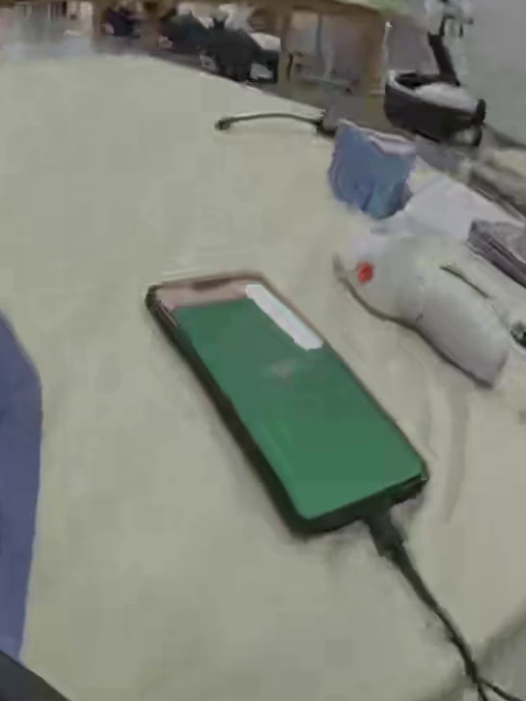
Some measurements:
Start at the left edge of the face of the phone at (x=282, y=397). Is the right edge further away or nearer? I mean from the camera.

further away

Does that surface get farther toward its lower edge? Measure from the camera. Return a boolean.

false

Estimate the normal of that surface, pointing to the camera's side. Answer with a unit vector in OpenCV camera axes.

x=0.25, y=-0.79, z=-0.56

